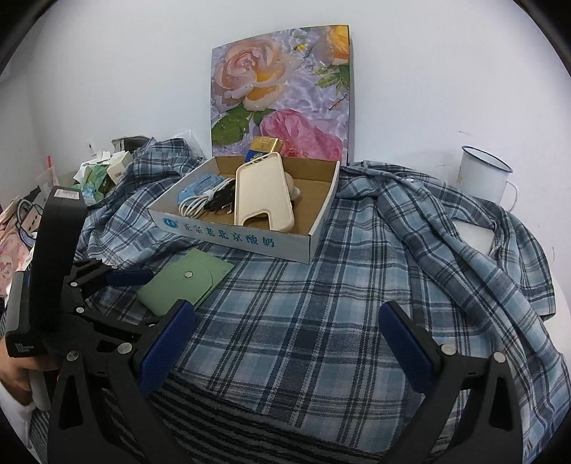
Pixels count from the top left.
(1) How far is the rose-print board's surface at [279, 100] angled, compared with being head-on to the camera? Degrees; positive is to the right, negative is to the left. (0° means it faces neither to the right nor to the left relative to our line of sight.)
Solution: -25
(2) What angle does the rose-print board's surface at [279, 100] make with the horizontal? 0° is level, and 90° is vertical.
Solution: 76°
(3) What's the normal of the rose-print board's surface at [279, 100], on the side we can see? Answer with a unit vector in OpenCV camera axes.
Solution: (-0.39, 0.39, -0.83)
